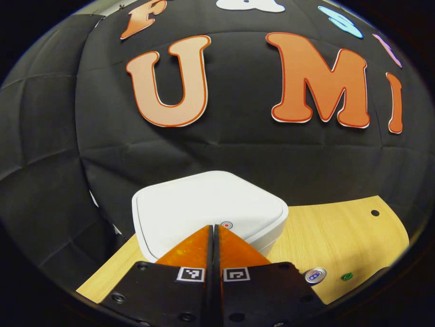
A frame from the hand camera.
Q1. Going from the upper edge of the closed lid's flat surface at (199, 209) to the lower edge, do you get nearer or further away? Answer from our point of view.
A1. nearer

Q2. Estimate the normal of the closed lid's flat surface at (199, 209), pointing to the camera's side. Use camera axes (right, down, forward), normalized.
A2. [-0.01, -0.92, -0.39]

